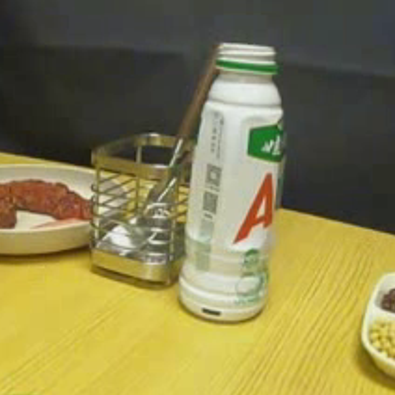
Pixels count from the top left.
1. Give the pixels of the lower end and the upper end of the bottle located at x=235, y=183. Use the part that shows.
x=217, y=322 and x=245, y=44
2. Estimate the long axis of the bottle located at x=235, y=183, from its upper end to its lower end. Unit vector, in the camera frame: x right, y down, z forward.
x=-0.09, y=0.97, z=0.22
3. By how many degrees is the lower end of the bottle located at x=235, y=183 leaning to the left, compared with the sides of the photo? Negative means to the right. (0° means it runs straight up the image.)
6
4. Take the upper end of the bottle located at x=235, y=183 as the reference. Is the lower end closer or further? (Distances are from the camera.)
further
